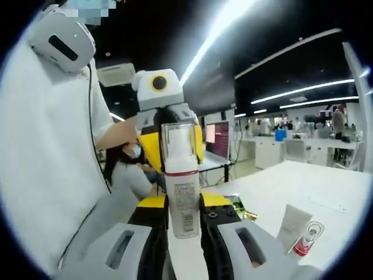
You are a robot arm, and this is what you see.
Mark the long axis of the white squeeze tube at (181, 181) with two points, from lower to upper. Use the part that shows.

(188, 238) and (176, 123)

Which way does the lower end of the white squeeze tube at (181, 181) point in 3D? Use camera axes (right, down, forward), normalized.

x=0.09, y=0.99, z=-0.06

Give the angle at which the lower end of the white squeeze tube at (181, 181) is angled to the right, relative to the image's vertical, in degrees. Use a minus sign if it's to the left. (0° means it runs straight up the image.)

6

